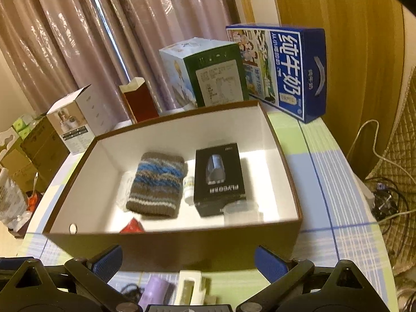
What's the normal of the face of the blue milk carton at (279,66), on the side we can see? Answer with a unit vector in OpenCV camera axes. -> x=-0.86, y=0.44, z=-0.25
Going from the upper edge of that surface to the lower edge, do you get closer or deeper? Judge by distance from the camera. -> deeper
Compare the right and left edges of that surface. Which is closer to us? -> the right edge
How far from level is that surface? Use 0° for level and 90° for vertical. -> 90°
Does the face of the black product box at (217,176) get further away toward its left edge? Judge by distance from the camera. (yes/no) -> yes
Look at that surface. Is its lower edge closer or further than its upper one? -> closer
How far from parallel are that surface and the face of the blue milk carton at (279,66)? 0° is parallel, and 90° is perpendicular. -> 88°
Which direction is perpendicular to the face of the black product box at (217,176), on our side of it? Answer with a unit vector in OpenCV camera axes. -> x=-0.23, y=-0.74, z=-0.63
